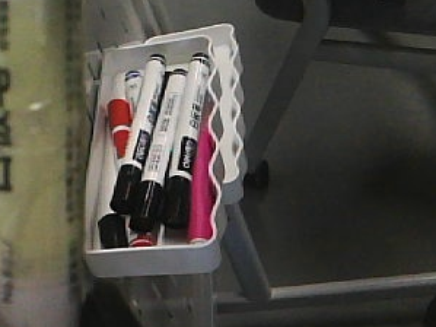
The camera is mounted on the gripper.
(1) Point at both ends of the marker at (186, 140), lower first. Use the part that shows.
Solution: (170, 227) and (203, 53)
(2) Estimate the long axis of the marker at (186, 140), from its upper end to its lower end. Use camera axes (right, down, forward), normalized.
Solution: (-0.12, 0.79, -0.61)
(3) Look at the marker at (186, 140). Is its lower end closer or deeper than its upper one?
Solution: Closer
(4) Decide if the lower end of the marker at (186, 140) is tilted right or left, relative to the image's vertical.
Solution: Left
